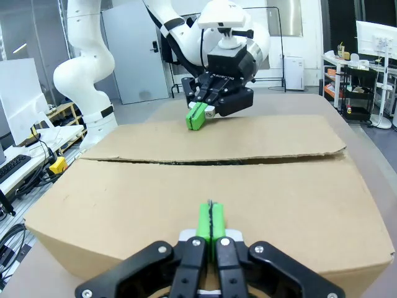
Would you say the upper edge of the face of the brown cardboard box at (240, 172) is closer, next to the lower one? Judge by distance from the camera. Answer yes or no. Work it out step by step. Normal (right, down, forward): [-0.15, -0.86, -0.48]
Result: no
